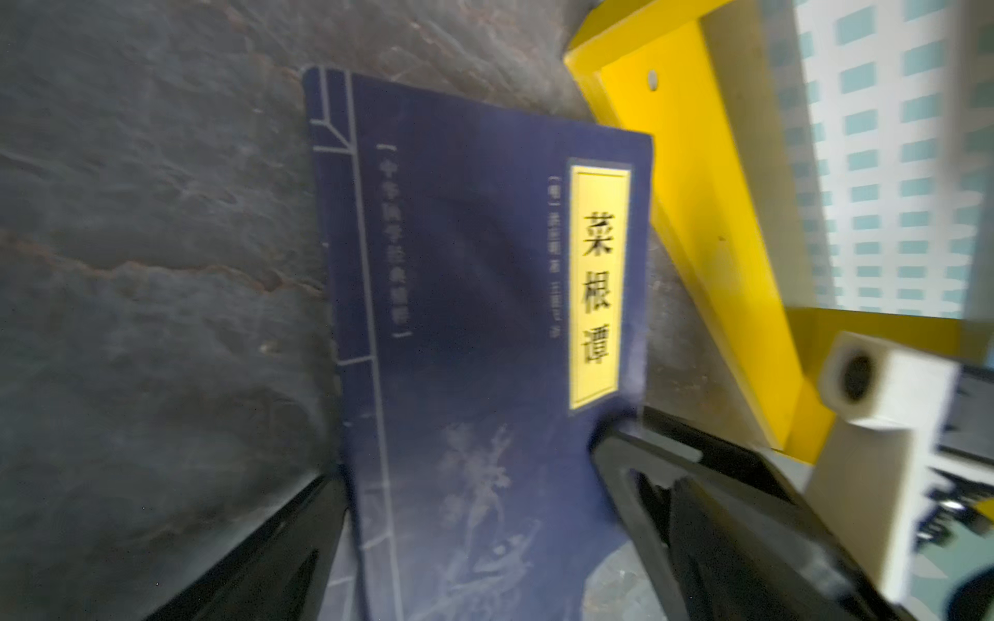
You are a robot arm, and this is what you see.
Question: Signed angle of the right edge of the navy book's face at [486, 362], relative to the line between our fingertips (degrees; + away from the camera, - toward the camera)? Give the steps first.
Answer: Normal (right, down, forward): [0.56, 0.13, -0.82]
Line between the fingertips: [1.00, 0.00, -0.01]
Result: 35

